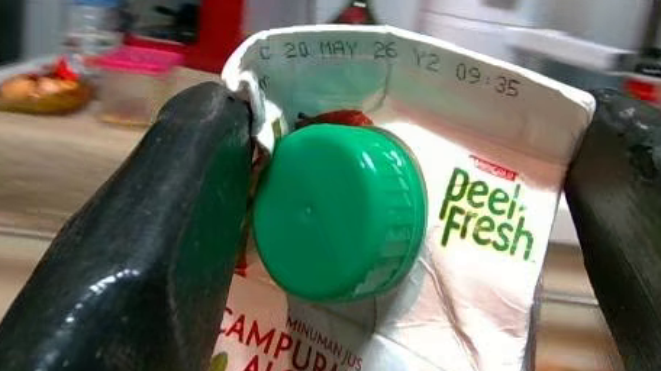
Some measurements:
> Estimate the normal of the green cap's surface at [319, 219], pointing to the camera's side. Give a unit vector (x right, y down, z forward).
(-0.54, 0.07, -0.84)
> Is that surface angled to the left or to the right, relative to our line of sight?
left
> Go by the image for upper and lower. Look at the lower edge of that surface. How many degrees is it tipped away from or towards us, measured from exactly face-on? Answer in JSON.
{"direction": "away", "degrees": 8}
